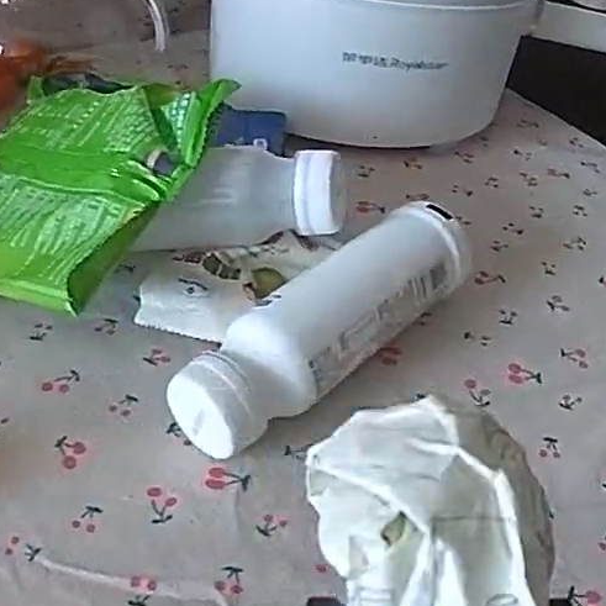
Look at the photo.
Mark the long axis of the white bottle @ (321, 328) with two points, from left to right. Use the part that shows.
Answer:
(186, 437) and (459, 222)
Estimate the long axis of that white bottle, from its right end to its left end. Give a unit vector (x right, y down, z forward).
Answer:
(-0.66, 0.49, -0.57)
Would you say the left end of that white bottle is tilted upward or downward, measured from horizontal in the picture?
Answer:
Downward.
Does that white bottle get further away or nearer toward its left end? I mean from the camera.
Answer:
Nearer.
